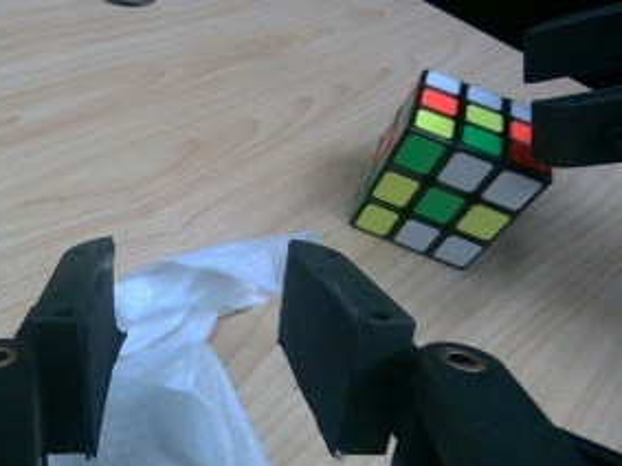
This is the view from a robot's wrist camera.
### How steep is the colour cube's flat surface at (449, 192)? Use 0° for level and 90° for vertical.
88 deg

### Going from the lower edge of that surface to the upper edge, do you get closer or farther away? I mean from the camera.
Closer

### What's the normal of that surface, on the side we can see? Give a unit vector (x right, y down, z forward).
x=-0.19, y=0.62, z=-0.76

